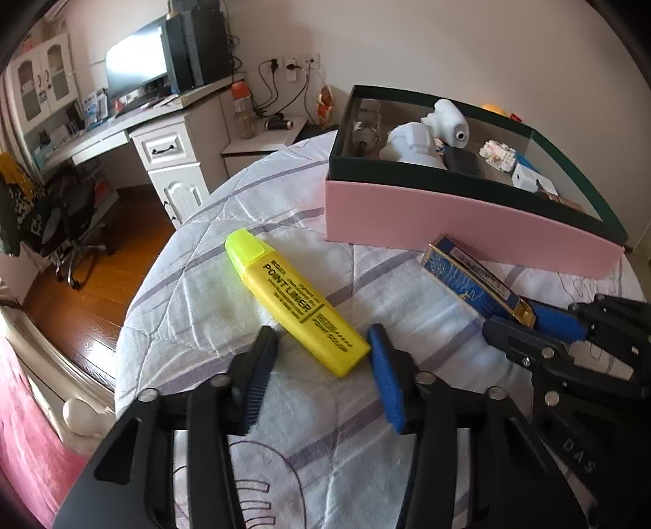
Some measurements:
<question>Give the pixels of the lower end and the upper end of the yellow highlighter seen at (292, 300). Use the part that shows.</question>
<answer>(355, 365) and (231, 232)</answer>
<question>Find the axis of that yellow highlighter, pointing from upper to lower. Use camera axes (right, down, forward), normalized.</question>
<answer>x=0.68, y=0.62, z=-0.40</answer>
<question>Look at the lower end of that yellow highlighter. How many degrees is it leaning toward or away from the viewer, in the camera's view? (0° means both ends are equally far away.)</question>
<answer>26° toward</answer>
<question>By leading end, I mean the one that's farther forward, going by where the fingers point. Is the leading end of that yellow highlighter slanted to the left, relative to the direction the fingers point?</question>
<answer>Yes</answer>
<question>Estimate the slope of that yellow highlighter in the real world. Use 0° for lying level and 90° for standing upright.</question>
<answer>6°</answer>
